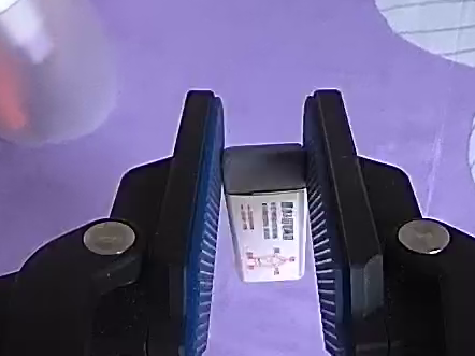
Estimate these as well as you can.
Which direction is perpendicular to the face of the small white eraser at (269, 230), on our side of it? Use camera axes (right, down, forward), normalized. (0.01, 0.75, -0.67)
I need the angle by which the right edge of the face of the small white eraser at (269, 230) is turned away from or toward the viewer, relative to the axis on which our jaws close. Away by 2 degrees.
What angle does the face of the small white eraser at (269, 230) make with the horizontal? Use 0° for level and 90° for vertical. 69 degrees.
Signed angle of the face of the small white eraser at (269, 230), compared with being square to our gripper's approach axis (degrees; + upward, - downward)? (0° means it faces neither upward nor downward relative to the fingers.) -13
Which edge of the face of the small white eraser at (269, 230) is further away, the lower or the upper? Lower.
